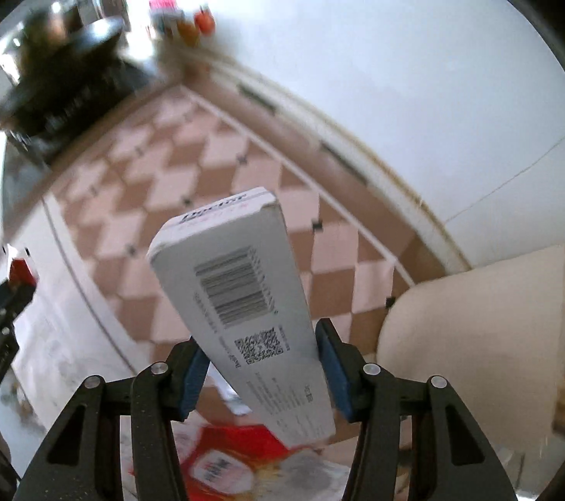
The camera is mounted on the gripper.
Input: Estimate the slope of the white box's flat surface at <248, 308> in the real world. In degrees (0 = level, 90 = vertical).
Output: 40 degrees
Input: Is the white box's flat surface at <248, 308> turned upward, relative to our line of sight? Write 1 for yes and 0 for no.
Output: 0
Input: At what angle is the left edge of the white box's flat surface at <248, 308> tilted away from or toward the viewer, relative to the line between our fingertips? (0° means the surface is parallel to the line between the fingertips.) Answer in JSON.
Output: {"direction": "toward", "degrees": 9}
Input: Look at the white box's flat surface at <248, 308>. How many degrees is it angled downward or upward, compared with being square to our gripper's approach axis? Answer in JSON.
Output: {"direction": "down", "degrees": 11}
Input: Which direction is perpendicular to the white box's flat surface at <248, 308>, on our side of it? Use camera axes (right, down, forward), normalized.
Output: (0.23, 0.39, -0.89)
